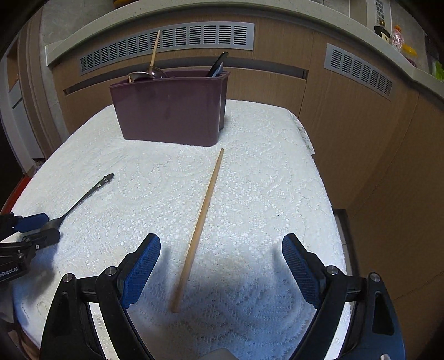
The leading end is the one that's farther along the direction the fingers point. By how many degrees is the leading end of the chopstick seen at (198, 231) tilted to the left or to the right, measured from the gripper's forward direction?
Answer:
Right by 12 degrees.
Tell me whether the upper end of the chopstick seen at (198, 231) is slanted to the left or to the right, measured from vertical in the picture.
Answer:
Right.
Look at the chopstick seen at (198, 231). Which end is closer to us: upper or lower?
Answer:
Lower.
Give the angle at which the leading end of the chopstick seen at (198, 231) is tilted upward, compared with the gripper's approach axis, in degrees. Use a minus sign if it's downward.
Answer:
31
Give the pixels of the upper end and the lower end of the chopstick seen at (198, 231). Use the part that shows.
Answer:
(223, 148) and (174, 312)
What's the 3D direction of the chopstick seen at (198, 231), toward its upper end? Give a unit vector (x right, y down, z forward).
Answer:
[0.17, -0.68, 0.71]
